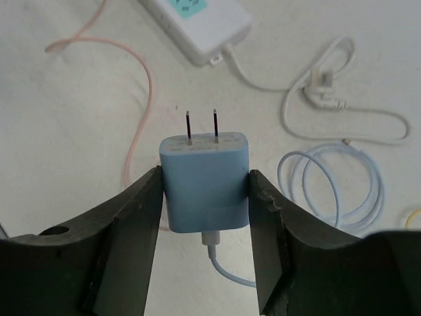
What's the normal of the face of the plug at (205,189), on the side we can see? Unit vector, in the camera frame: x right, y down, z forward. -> [0.03, 0.34, -0.94]
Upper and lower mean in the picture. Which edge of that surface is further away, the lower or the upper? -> The lower edge.
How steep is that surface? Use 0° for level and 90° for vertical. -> 32°.
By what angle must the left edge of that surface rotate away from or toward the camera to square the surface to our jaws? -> Turn it away from the camera by 4°.
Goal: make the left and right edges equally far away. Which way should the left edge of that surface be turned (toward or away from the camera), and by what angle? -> Turn it away from the camera by 1°.
